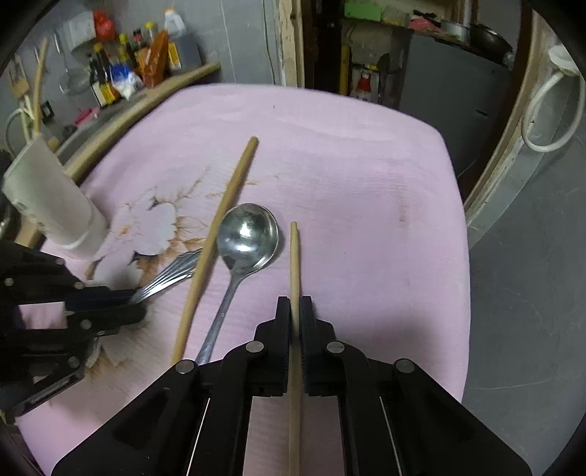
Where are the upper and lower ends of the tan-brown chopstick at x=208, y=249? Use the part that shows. x=256, y=137 and x=175, y=366
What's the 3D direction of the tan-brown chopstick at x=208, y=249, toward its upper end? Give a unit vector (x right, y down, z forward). x=0.16, y=-0.85, z=0.49
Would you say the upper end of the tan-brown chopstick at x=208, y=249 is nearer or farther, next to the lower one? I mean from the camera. farther
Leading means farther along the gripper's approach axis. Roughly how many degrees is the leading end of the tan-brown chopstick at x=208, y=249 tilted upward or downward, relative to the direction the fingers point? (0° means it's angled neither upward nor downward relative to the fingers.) 47° up
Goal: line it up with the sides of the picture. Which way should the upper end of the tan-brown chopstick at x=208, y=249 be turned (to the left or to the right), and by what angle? turn it 19° left
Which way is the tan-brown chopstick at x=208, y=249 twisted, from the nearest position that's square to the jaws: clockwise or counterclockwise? CW
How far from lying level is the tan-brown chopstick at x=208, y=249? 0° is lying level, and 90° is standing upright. 0°
